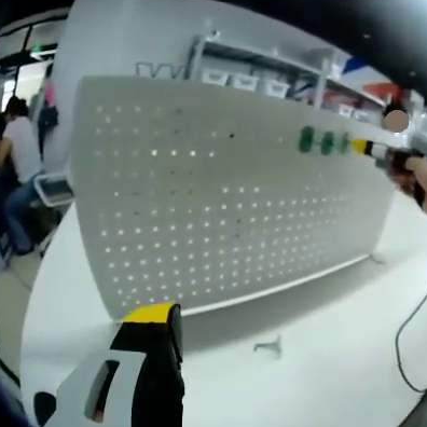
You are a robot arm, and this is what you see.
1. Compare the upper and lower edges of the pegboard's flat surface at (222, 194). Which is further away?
lower
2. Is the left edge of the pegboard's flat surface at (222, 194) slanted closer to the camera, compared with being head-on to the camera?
yes
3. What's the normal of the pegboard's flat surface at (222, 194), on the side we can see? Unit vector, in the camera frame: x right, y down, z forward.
(0.31, 0.41, -0.86)
